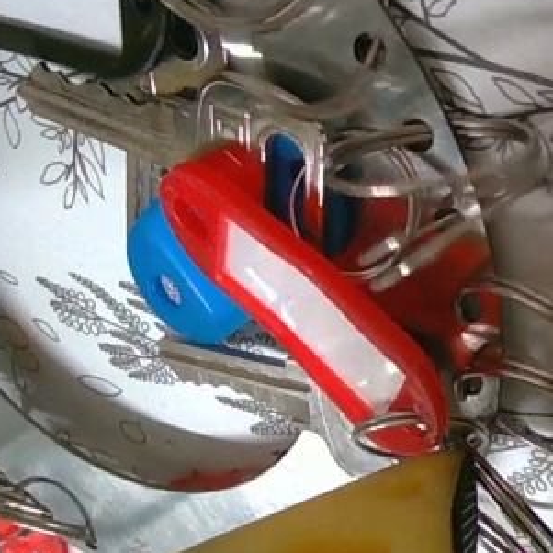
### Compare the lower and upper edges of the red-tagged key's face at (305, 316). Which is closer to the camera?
the upper edge

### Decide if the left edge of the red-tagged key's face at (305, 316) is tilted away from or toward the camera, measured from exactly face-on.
away from the camera

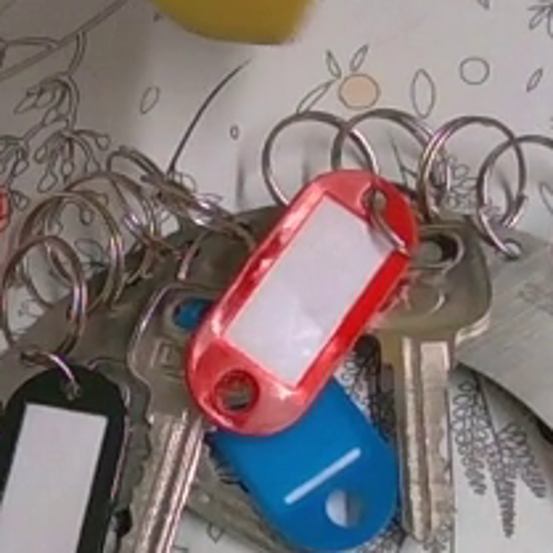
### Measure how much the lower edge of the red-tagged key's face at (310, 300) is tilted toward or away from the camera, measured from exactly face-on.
toward the camera by 13 deg

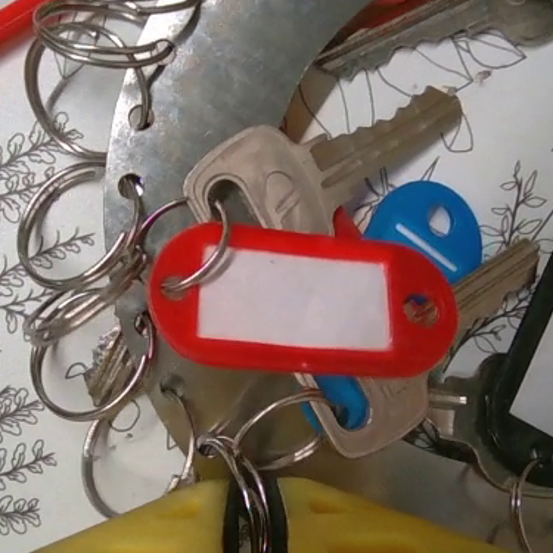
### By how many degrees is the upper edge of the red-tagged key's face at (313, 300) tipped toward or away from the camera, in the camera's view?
away from the camera by 7 deg

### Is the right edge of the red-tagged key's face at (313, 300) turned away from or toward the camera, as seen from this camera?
away from the camera

